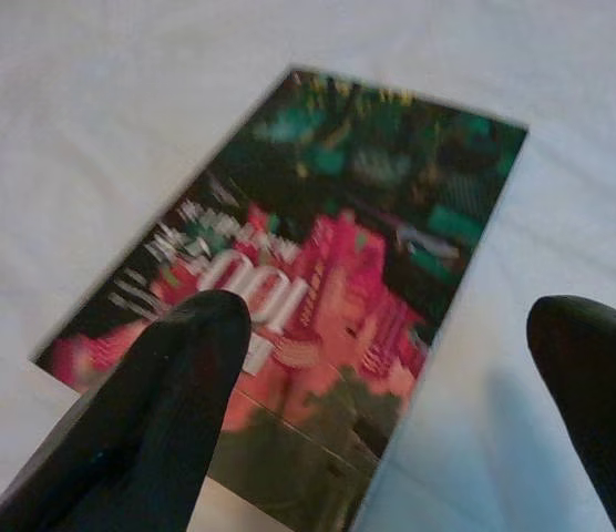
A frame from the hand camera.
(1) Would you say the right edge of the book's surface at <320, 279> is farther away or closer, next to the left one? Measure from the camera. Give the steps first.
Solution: Normal (right, down, forward): (-0.18, -0.55, -0.81)
Result: Closer
